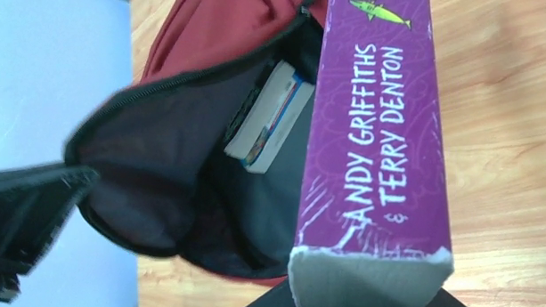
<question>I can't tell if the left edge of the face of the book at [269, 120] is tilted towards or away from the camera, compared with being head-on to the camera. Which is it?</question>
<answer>towards</answer>
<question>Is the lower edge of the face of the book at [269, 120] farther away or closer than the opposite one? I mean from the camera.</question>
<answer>farther away</answer>
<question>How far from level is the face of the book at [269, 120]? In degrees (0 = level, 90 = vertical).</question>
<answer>67 degrees</answer>
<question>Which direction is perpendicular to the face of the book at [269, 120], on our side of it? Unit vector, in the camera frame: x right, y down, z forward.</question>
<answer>[0.14, 0.46, -0.88]</answer>
